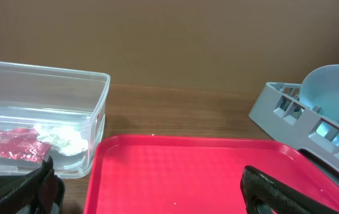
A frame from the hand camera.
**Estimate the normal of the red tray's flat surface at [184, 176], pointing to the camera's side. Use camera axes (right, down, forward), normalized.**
x=0.18, y=-0.86, z=-0.48

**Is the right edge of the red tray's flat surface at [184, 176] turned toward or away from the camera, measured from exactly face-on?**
Away

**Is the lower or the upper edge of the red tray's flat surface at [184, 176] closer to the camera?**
Lower

